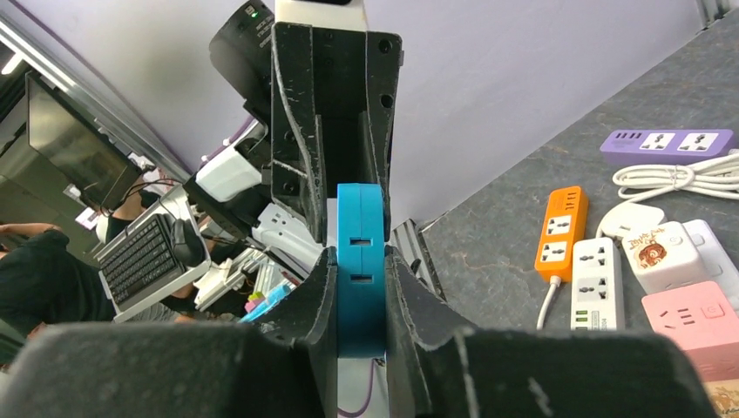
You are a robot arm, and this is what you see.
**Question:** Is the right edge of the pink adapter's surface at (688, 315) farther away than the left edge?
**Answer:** no

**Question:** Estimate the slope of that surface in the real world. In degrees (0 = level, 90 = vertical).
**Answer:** 3°

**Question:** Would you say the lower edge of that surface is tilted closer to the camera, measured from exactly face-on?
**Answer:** yes

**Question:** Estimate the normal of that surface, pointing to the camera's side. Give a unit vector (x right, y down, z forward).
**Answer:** x=-0.66, y=-0.64, z=-0.39

